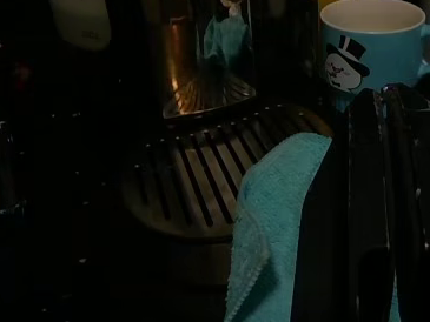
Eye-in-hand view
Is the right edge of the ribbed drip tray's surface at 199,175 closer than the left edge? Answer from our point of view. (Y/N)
Y

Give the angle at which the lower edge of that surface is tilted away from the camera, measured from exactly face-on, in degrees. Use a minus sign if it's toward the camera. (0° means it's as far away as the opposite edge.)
-54

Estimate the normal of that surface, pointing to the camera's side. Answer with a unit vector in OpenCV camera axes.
(-0.17, -0.81, -0.56)

